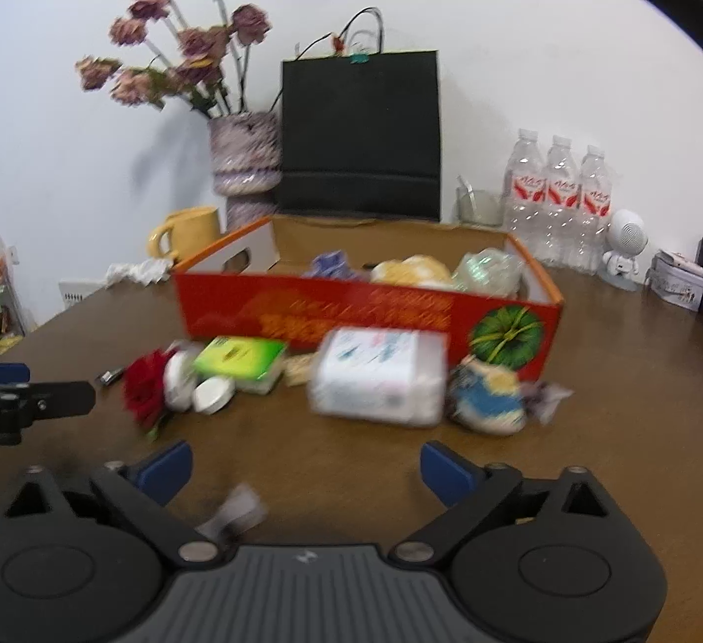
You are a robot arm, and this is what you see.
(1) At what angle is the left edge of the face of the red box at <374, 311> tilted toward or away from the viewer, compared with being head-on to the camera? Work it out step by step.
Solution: Normal (right, down, forward): [-0.21, 0.49, -0.84]
Result: 10 degrees away
